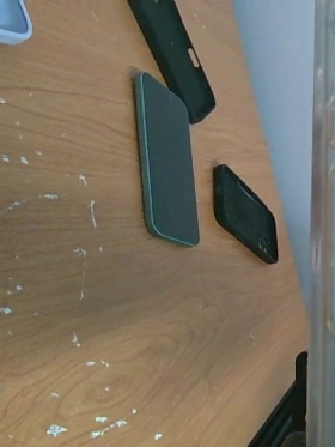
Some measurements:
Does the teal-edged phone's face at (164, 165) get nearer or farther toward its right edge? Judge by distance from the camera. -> Farther.
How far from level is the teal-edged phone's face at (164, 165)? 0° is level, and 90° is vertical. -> 2°.
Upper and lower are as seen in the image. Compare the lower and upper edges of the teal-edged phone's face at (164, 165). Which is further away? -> Upper.
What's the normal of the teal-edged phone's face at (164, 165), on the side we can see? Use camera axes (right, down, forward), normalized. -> [0.82, -0.22, -0.53]
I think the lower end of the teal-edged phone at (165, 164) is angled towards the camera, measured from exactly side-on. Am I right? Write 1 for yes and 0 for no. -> 1
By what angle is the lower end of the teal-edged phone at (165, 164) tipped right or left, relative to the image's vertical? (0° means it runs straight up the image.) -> Right by 5°.
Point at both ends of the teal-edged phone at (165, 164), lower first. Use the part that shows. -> (173, 248) and (158, 72)
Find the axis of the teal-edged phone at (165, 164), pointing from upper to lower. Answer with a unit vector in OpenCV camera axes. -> [0.06, 0.95, -0.30]
